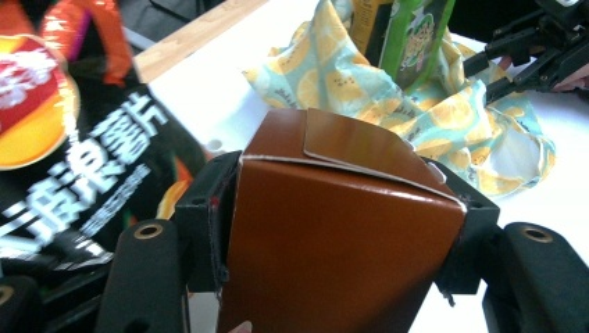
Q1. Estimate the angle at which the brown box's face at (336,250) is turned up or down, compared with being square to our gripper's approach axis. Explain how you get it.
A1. Normal (right, down, forward): (-0.05, 0.35, -0.94)
Fingers: (0.00, -0.30, 0.95)
Result: down by 3°

